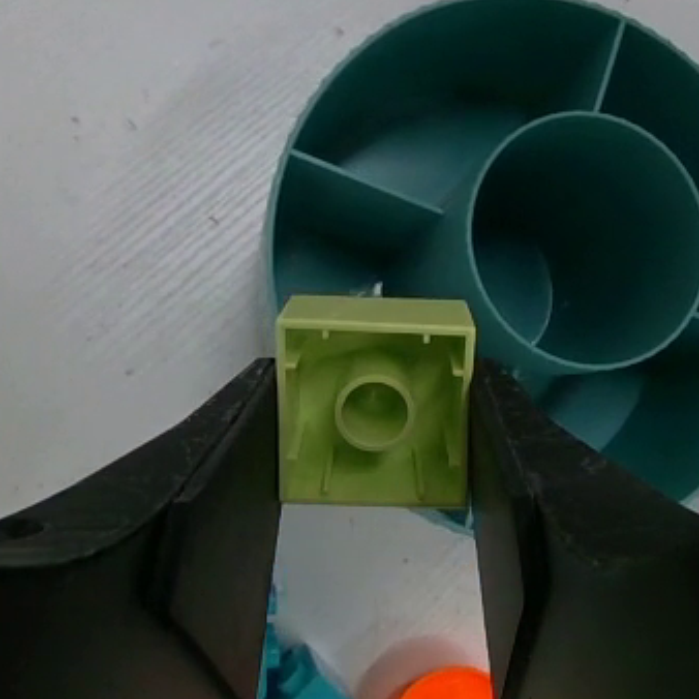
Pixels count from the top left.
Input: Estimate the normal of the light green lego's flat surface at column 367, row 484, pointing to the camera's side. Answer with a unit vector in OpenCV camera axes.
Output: (-0.07, 0.04, -1.00)
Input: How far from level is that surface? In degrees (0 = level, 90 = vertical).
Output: 14°
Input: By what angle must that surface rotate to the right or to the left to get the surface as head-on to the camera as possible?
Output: turn it right by 3°
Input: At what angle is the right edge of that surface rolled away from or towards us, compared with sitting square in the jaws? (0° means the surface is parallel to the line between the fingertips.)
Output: 0°
